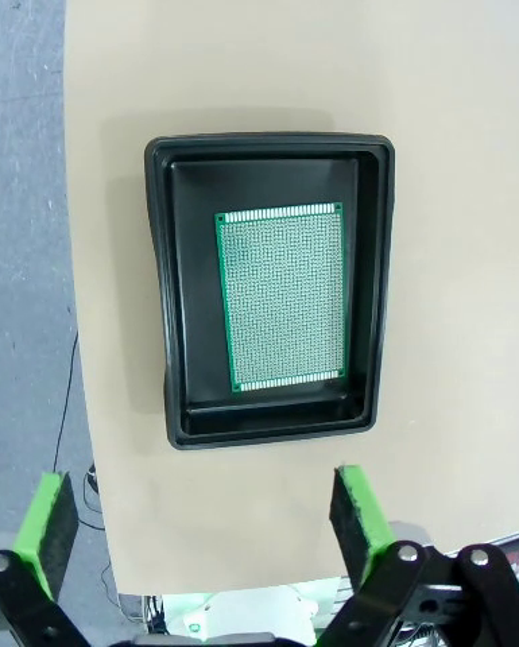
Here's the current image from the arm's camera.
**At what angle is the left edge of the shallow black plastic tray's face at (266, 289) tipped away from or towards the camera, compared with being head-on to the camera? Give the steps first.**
Normal (right, down, forward): x=0.19, y=0.34, z=-0.92
Result: 12 degrees towards.

